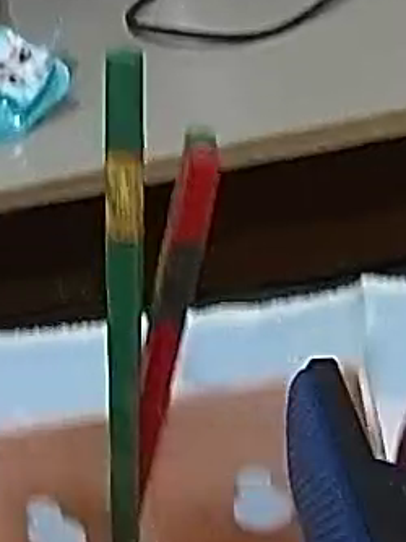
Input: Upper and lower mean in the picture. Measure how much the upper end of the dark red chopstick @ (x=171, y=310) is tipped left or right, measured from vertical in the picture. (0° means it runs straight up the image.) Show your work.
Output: Ends: upper (x=207, y=131); lower (x=134, y=488)
Result: 12° right
